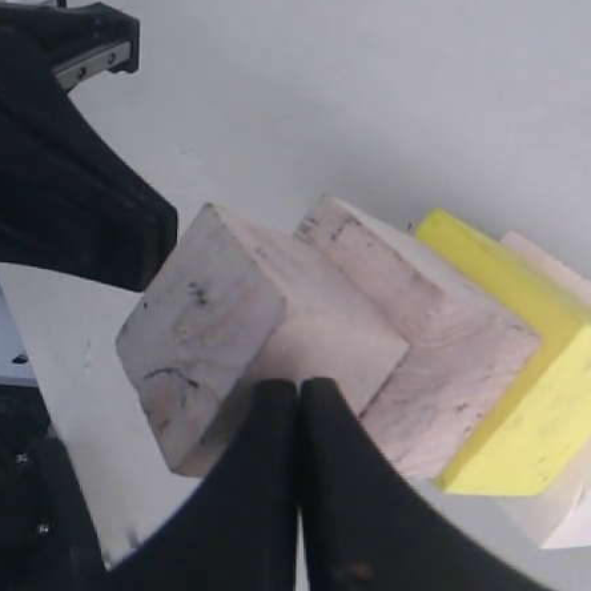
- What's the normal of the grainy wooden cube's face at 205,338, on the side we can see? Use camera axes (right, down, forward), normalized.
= (-0.64, -0.22, -0.74)
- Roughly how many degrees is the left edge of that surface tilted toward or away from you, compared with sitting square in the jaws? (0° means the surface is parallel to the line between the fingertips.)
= 42° away from me
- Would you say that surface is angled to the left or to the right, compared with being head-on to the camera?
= To the left
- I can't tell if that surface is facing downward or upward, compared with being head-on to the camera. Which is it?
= Upward
